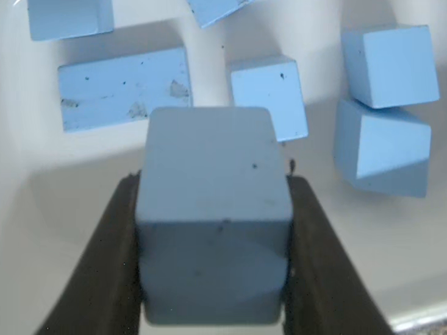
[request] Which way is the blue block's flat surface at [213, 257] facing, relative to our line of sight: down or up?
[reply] Down
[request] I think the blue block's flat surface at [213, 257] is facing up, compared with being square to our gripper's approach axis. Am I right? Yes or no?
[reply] Yes
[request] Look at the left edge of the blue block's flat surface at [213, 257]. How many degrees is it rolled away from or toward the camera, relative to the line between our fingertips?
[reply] Toward the camera by 1 degree
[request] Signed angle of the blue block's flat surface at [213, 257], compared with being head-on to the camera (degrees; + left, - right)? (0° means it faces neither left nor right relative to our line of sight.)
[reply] -1
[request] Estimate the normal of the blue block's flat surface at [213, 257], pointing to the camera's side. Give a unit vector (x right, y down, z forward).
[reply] [0.04, 0.63, -0.78]
